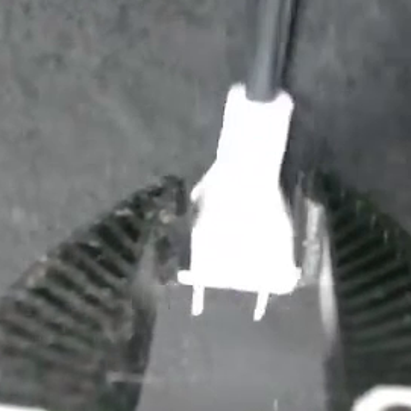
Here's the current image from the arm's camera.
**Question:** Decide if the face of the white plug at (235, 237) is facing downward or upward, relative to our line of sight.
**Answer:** Down

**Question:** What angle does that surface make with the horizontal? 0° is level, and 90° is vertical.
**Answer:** 32°

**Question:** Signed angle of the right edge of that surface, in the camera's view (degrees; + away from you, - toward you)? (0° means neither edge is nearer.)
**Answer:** -10

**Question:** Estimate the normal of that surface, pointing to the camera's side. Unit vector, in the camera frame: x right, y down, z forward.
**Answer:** (-0.21, 0.34, -0.92)

